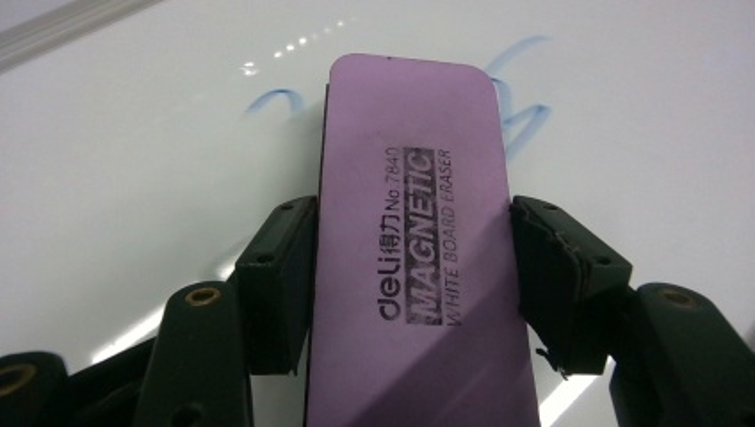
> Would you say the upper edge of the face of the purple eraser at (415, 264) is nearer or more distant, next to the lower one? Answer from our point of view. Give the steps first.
Normal (right, down, forward): [0.11, -0.37, -0.92]
Result: More distant.
